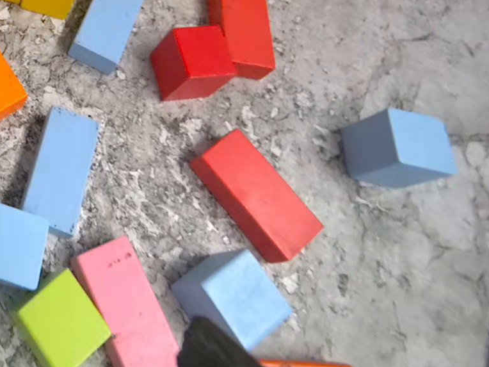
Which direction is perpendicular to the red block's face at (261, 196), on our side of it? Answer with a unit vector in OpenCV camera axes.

x=0.54, y=-0.25, z=-0.80

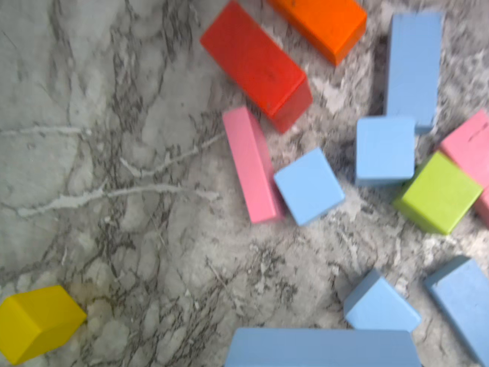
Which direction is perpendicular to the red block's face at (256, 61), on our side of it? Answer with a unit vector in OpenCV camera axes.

x=-0.31, y=-0.14, z=-0.94

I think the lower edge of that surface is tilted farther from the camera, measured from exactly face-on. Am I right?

No.

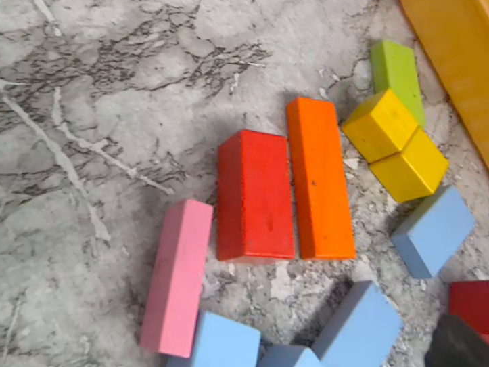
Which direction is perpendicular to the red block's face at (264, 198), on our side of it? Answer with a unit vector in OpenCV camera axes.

x=0.51, y=-0.20, z=-0.84

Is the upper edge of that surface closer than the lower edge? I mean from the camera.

No.

